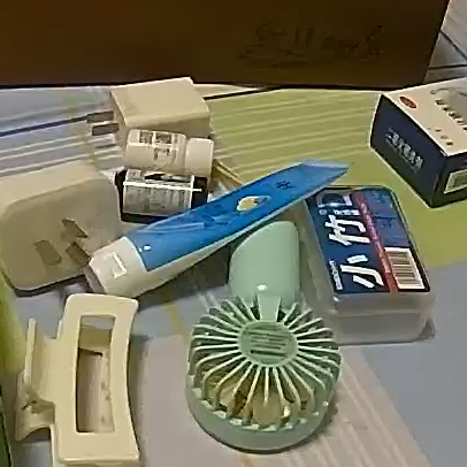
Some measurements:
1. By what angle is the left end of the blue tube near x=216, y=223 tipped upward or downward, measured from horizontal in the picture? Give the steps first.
Ends: left x=91, y=287; right x=343, y=160
Result: 27 deg down
